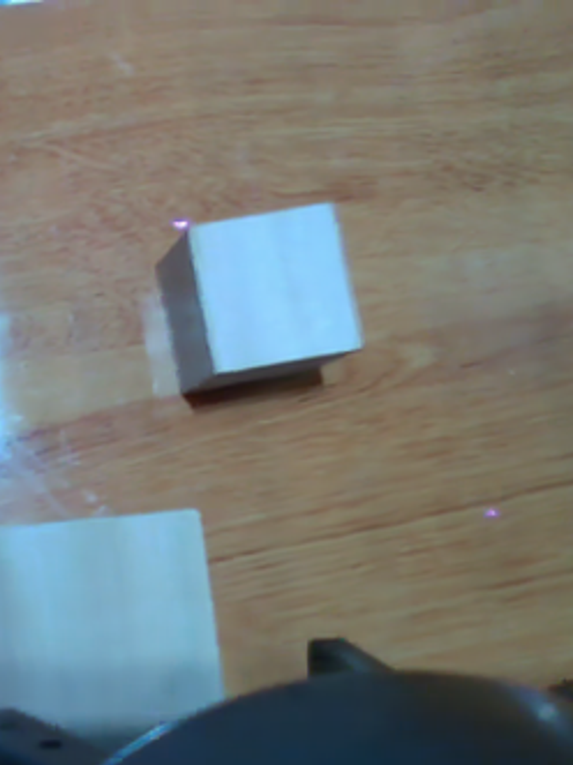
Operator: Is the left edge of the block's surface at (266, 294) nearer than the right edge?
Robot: yes
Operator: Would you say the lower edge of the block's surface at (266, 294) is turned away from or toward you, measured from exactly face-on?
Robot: toward me
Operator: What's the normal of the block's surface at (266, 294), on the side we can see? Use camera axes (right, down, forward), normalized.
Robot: [0.31, -0.15, -0.94]
